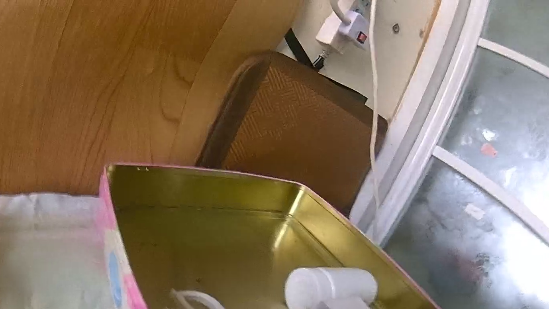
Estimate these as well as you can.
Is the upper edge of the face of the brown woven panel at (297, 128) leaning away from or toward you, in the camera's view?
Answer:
toward me
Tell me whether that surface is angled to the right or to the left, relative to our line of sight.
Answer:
to the right
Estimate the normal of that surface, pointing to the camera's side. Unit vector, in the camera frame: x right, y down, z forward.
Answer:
x=0.50, y=0.39, z=-0.77
